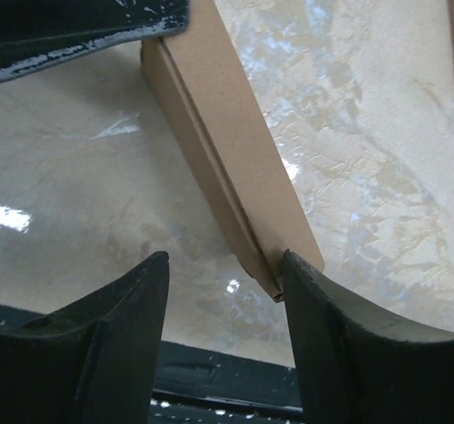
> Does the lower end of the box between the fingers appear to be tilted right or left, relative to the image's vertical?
right
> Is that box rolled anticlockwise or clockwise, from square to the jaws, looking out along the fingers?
anticlockwise
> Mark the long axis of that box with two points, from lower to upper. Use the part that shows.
[295, 293] and [166, 14]
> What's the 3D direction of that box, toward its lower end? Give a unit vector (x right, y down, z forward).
x=0.42, y=0.89, z=0.18
